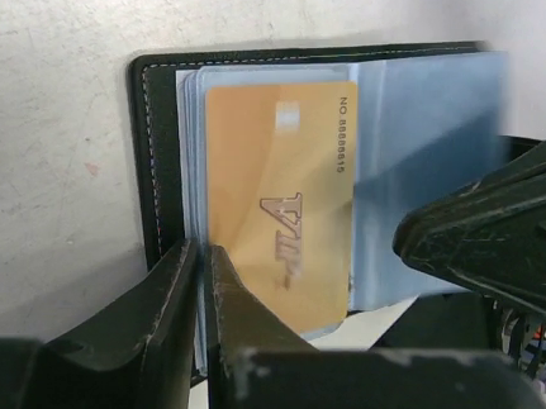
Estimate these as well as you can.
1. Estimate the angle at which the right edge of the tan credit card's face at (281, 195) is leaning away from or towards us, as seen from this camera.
Away from us by 35°
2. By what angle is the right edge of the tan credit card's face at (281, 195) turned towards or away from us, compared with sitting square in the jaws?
Away from us by 28°
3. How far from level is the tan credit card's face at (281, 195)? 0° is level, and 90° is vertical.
12°
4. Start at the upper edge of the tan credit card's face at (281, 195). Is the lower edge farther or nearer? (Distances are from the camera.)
Farther
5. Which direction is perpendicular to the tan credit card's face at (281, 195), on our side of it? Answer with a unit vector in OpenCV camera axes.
(0.56, 0.18, -0.81)
